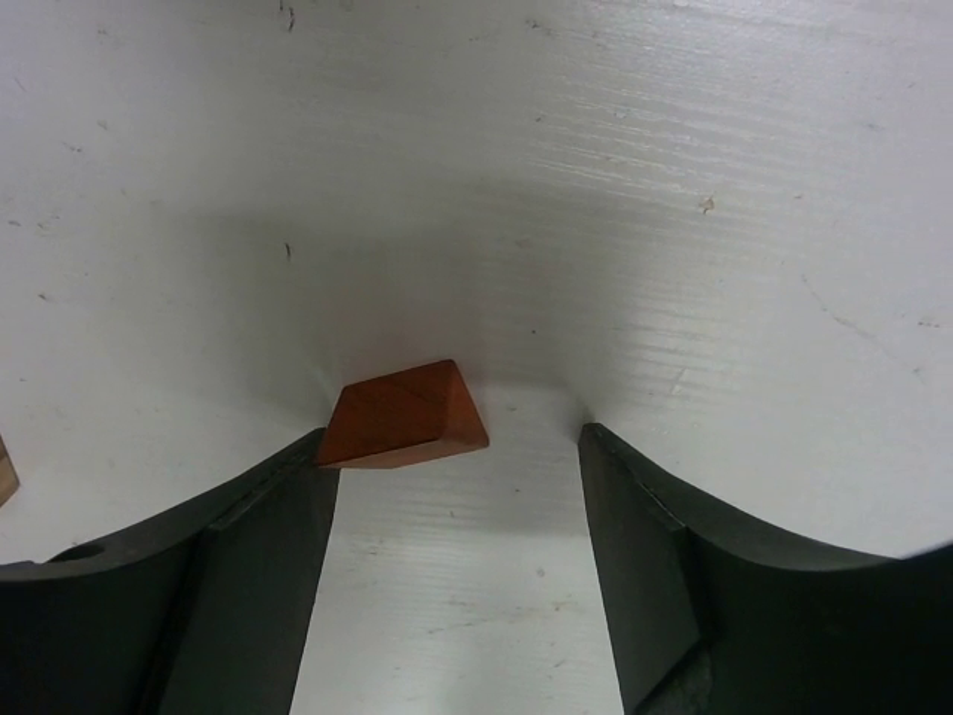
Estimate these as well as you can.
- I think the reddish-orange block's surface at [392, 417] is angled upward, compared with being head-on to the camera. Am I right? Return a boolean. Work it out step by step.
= Normal (right, down, forward): [-0.31, -0.81, -0.50]
Result: True
